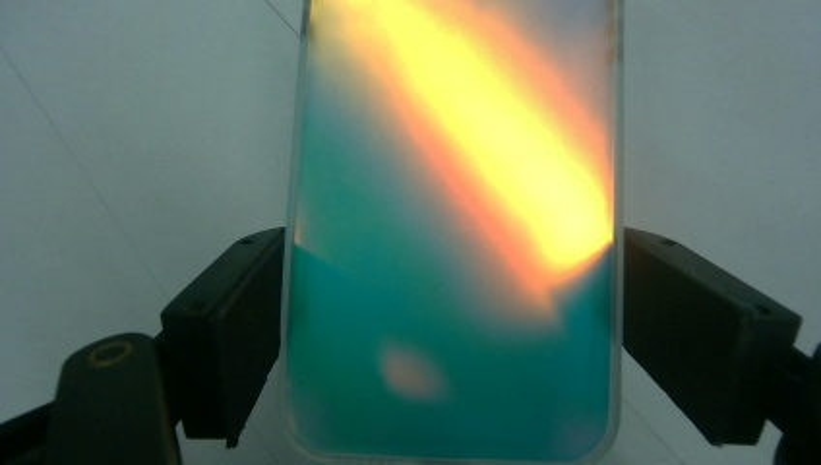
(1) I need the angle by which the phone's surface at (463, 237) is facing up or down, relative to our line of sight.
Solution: up by 4°
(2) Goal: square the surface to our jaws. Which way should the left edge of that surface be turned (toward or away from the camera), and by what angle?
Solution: turn it toward the camera by 1°
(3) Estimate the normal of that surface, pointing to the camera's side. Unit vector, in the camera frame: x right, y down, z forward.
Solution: x=-0.02, y=-0.08, z=-1.00
